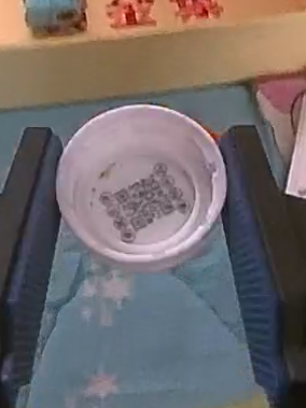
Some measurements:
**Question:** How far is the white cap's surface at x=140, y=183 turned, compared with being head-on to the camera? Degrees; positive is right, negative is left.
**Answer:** -1

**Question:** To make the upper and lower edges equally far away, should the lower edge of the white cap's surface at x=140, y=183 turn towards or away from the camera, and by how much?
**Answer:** Turn it 6° away from the camera.

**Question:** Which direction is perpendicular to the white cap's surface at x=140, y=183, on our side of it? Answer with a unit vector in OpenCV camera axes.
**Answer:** [0.00, -0.08, -1.00]

